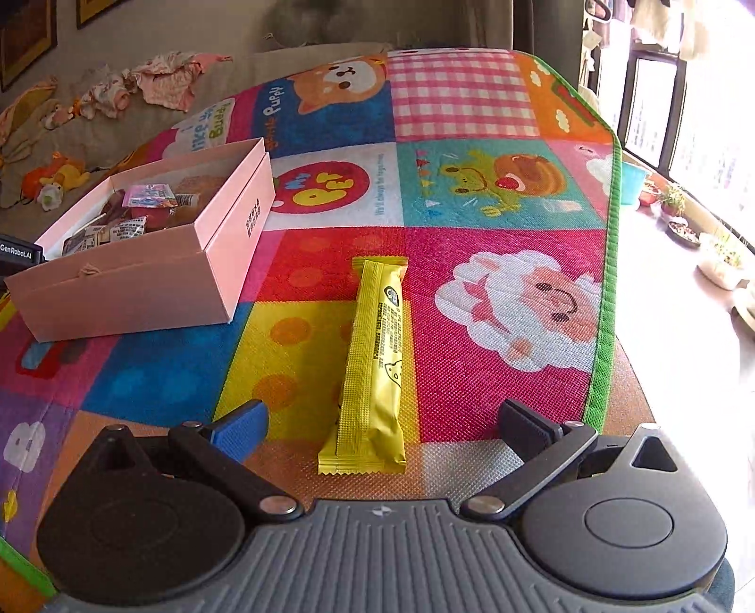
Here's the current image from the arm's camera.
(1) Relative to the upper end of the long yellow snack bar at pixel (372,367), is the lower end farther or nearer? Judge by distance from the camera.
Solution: Nearer.
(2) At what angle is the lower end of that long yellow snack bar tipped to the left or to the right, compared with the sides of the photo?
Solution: 5 deg left.
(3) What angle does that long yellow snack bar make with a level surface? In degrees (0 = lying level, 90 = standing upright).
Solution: 3 deg.
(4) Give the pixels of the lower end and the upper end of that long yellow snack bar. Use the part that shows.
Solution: (363,479) and (382,255)
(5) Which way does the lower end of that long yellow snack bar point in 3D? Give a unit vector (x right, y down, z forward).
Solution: [-0.06, 0.70, -0.71]
